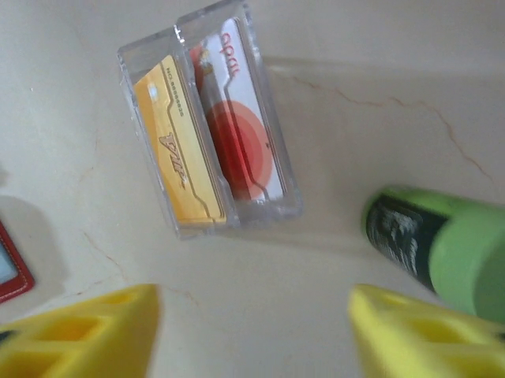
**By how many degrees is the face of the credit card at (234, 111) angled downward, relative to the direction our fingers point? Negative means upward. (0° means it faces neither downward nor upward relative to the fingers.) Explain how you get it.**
Normal (right, down, forward): x=-0.51, y=0.27, z=-0.82
Fingers: x=0.01, y=-0.45, z=0.89
Result: -8

